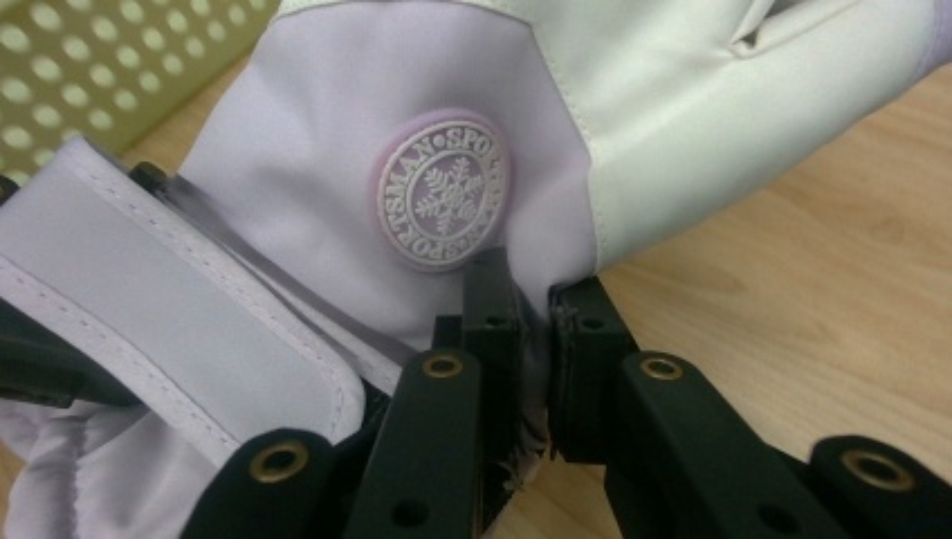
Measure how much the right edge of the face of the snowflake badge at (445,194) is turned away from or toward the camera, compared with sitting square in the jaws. Away from the camera by 14°
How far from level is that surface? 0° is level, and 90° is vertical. 59°
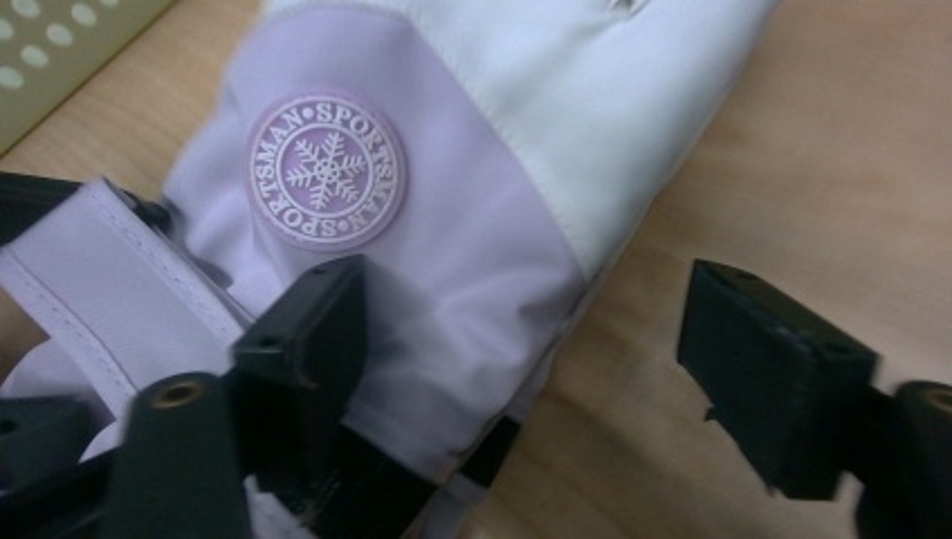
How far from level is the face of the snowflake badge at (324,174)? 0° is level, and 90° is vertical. 24°
